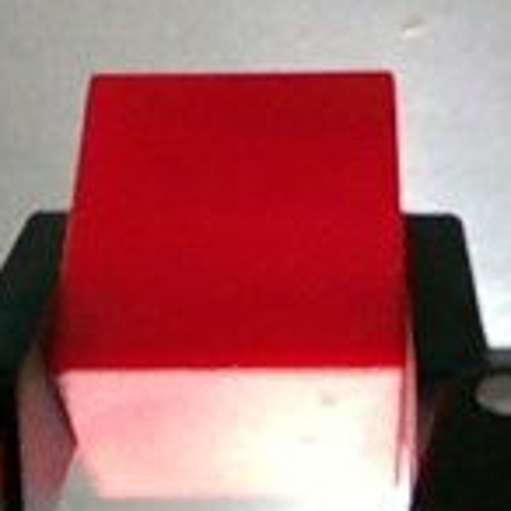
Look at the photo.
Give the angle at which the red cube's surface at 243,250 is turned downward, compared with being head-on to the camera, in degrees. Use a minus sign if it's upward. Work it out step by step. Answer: Normal (right, down, forward): (-0.04, -0.46, -0.89)
Result: -27
